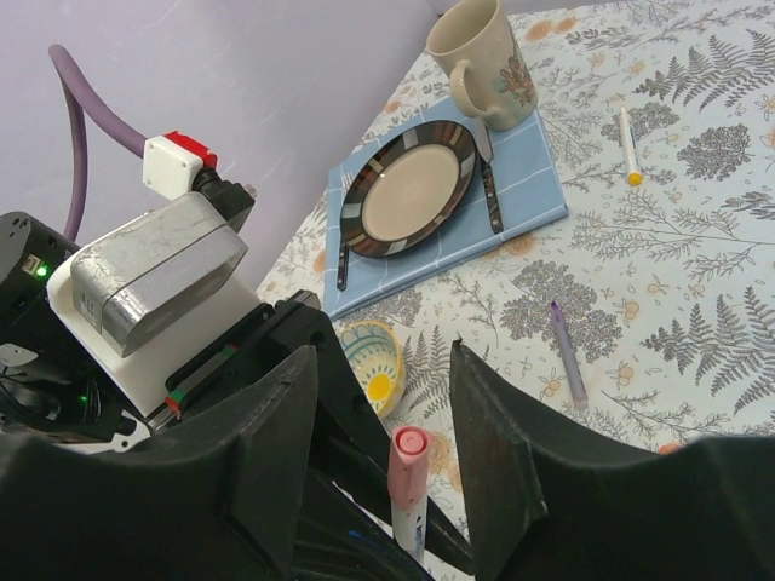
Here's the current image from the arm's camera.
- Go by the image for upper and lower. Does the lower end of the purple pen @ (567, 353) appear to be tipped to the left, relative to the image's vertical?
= no
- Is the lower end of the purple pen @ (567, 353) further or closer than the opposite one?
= closer
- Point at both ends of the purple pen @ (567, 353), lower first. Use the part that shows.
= (583, 407) and (552, 302)
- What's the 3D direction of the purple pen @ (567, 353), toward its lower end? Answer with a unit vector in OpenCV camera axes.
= [0.04, 0.81, -0.59]
